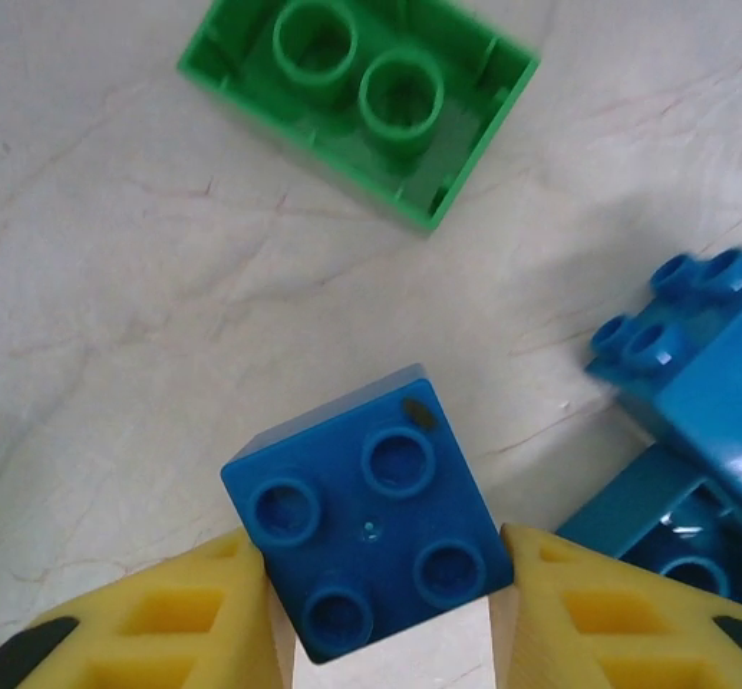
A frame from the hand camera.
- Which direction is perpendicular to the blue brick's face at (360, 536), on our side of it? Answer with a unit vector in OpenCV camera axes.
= [-0.08, 0.06, -0.99]
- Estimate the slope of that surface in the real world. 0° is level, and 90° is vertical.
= 3°
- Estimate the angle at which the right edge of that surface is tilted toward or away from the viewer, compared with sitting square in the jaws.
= Toward the viewer by 3°
